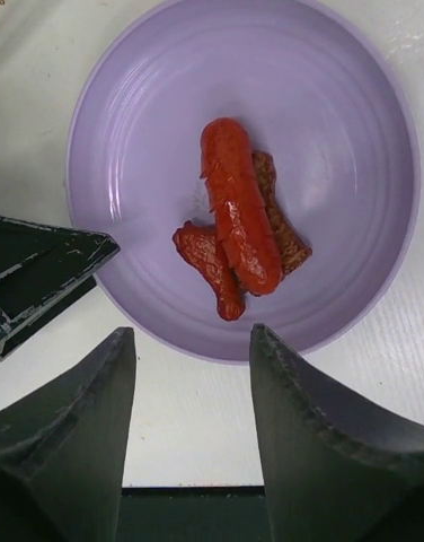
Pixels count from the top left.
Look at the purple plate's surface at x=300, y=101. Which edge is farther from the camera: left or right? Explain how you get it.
Normal (right, down, forward): [-0.38, 0.23, -0.90]
Result: left
